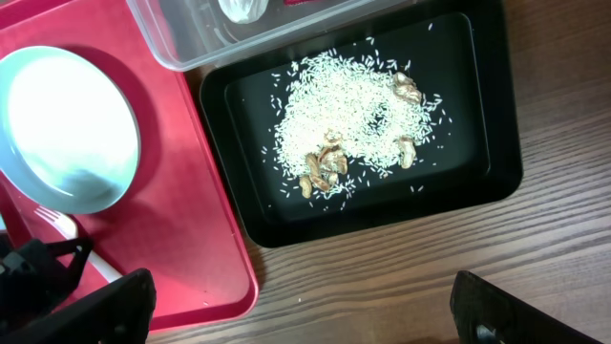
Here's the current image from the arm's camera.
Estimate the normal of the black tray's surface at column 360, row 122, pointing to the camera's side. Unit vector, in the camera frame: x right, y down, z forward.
[-0.10, 0.26, -0.96]
